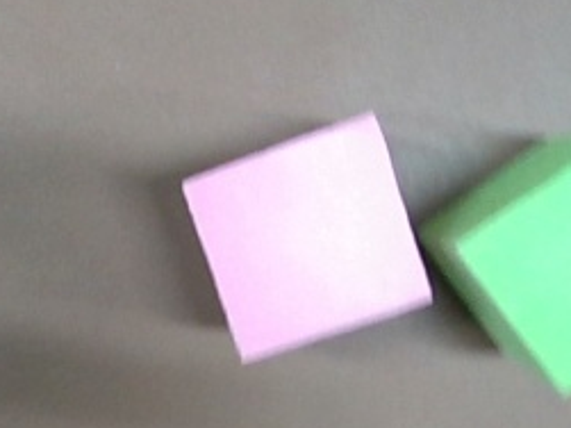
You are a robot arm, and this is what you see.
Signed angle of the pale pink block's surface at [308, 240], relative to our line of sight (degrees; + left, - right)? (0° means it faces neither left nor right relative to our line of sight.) -4
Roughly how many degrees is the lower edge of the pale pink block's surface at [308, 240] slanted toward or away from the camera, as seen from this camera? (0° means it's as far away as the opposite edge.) 4 degrees away from the camera.
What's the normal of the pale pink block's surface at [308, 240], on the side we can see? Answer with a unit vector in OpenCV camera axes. (0.04, 0.04, -1.00)
